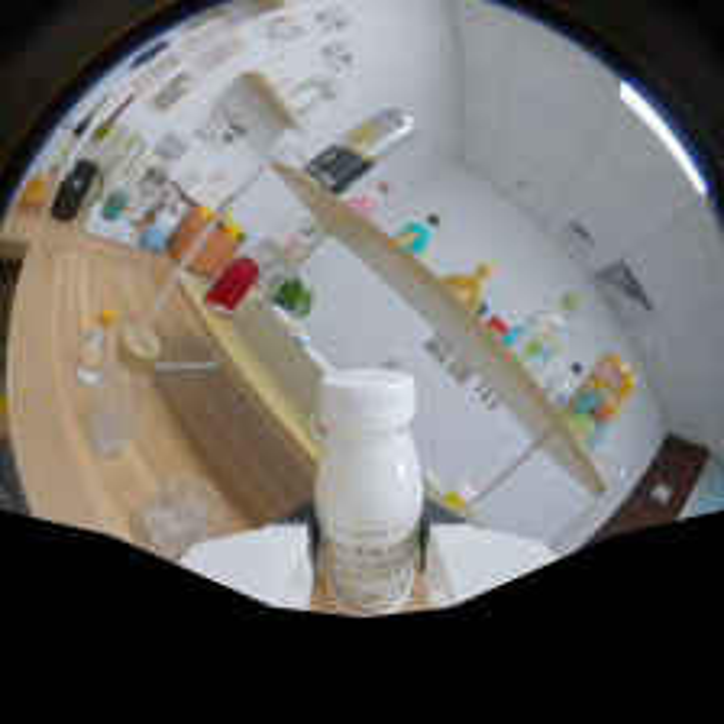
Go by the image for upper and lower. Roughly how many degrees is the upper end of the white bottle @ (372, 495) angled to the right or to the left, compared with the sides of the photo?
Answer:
Left by 1°
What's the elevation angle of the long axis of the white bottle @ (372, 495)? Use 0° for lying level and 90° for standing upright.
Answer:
43°
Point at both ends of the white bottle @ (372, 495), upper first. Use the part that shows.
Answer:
(369, 369) and (373, 615)
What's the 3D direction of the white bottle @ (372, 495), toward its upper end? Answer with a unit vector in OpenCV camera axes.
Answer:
[-0.03, -1.00, -0.06]
